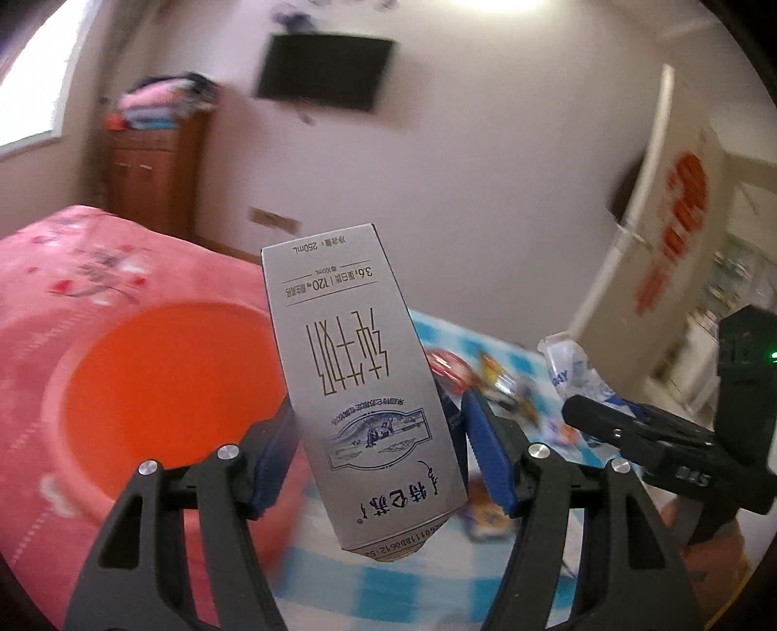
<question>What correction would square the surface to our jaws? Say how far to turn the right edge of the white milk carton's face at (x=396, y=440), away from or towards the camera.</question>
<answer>turn it 7 deg towards the camera</answer>
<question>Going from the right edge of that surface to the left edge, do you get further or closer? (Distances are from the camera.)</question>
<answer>closer</answer>
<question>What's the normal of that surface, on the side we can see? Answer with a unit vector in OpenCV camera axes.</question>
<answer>(0.16, -0.32, -0.94)</answer>
